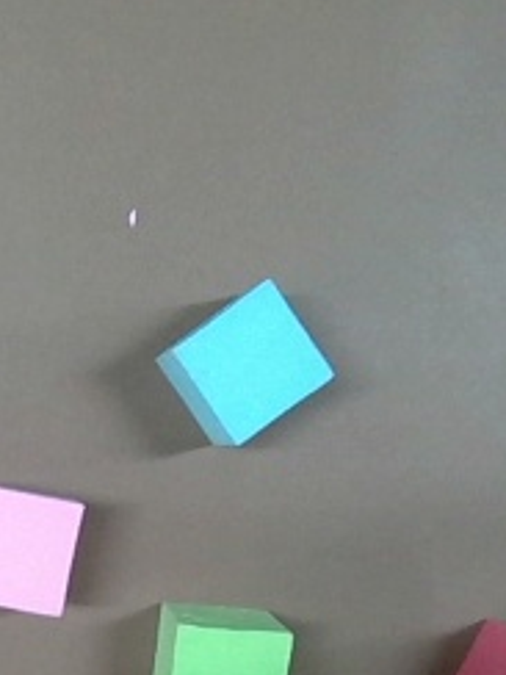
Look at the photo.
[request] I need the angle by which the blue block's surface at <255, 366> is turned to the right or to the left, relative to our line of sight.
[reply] To the right by 12°.
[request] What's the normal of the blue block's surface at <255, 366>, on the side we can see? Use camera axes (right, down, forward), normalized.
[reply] (0.21, -0.09, -0.97)
